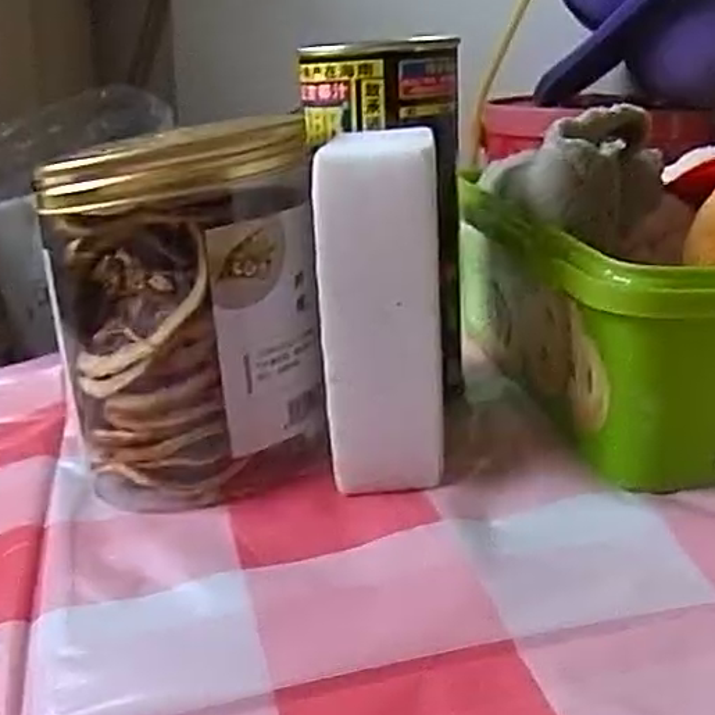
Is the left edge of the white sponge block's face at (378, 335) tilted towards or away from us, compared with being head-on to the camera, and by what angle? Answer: Away from us by 2 degrees.
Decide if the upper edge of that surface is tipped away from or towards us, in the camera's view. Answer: Towards us.
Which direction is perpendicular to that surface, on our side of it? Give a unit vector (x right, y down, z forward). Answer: x=-0.05, y=0.31, z=-0.95
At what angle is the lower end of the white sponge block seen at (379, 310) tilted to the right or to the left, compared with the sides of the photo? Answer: To the right by 3 degrees.
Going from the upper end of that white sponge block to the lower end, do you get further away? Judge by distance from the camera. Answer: Yes.
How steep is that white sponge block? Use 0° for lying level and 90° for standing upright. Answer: 89 degrees.
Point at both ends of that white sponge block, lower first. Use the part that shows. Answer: (392, 492) and (370, 129)
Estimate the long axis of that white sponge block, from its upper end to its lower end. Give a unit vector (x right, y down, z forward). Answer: x=0.09, y=0.95, z=0.30
